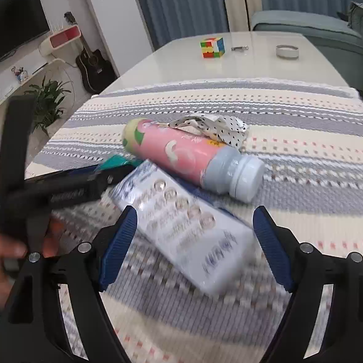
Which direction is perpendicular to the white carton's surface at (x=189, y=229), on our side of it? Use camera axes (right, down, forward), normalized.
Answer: [-0.29, -0.57, -0.77]
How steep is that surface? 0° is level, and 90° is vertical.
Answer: 3 deg
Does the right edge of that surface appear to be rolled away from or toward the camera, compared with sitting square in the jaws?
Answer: toward
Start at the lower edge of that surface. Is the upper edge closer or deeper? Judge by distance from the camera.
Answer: deeper
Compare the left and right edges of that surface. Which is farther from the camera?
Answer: left
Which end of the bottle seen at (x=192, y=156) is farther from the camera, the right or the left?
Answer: left
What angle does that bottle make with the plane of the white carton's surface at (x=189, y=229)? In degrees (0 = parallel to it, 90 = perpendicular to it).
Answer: 5 deg
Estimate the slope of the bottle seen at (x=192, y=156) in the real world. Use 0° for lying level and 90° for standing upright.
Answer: 5 deg
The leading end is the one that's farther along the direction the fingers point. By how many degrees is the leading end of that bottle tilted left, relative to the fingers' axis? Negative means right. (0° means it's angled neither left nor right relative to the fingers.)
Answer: 56
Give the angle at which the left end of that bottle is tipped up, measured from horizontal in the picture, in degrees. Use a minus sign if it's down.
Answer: 24
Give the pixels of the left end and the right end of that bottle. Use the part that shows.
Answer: (x=124, y=126) and (x=259, y=187)
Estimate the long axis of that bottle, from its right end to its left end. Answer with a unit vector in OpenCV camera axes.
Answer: [-0.77, -0.42, 0.49]
